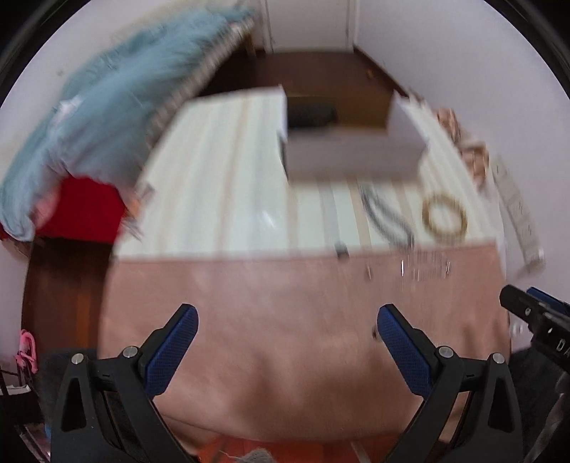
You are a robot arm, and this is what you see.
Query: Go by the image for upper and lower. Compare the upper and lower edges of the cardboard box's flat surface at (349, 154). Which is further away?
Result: lower
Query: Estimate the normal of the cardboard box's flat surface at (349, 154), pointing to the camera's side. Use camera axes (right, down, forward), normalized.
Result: (0.02, 0.90, -0.44)
